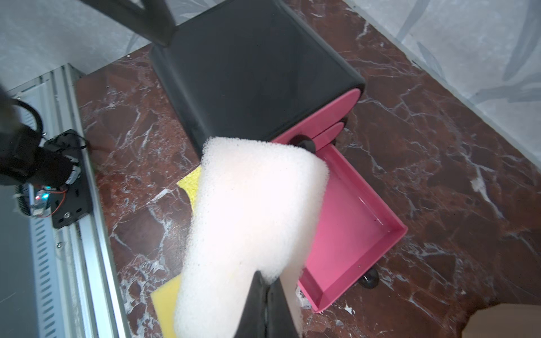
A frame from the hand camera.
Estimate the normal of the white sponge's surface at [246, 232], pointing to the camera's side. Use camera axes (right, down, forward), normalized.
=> (-0.30, -0.14, -0.94)
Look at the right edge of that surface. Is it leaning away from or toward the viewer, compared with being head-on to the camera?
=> toward the viewer
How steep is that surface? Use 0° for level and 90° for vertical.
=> 18 degrees
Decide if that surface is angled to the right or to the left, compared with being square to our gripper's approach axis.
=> to the left
